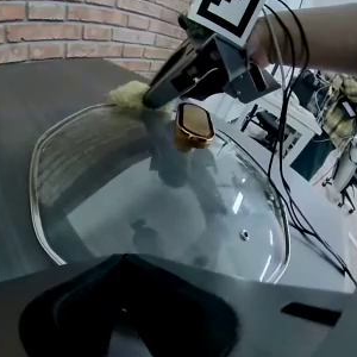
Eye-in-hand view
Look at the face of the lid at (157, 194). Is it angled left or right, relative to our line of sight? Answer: right
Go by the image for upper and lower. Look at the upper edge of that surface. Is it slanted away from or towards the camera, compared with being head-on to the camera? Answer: away
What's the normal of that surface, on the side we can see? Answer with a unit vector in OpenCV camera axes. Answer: x=0.37, y=-0.66, z=-0.66
